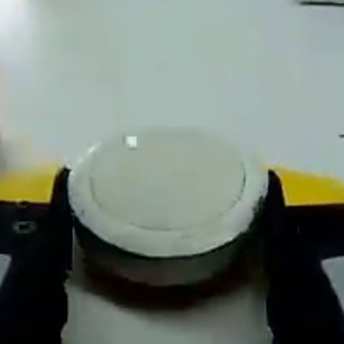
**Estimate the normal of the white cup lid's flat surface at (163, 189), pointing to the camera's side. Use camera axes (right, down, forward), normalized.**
x=0.00, y=-0.63, z=-0.78

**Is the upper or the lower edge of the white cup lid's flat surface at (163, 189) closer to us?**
Lower.

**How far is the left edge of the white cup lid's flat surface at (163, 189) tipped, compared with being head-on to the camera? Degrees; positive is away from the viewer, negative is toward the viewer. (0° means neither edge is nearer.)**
1

